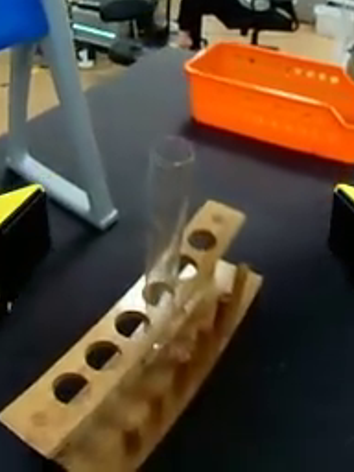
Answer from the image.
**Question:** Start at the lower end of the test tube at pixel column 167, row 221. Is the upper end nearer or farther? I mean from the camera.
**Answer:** nearer

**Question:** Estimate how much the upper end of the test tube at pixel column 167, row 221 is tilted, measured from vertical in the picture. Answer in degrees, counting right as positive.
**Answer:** 6

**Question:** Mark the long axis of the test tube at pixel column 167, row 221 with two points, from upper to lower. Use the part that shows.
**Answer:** column 175, row 136 and column 158, row 305

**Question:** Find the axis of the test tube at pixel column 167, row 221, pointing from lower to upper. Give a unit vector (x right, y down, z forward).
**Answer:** x=0.08, y=-0.69, z=-0.72

